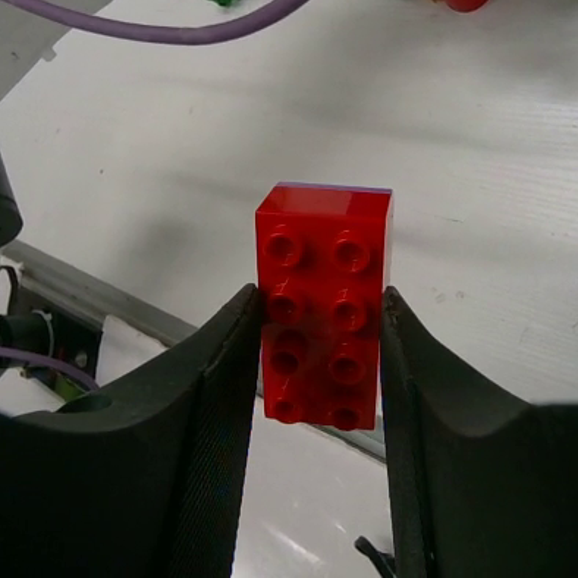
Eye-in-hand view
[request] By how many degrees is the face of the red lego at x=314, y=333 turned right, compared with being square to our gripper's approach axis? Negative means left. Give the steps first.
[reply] Normal (right, down, forward): x=-0.19, y=0.43, z=-0.88
Fingers: x=0.07, y=-0.83, z=0.55
Result: -6
